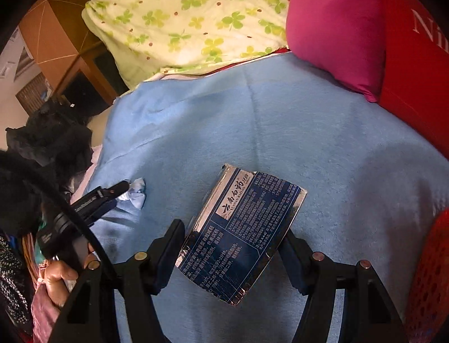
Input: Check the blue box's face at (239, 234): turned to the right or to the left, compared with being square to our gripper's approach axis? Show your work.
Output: Normal (right, down, forward): x=-0.25, y=-0.33, z=-0.91
Fingers: x=0.02, y=-0.23, z=0.97
Result: left
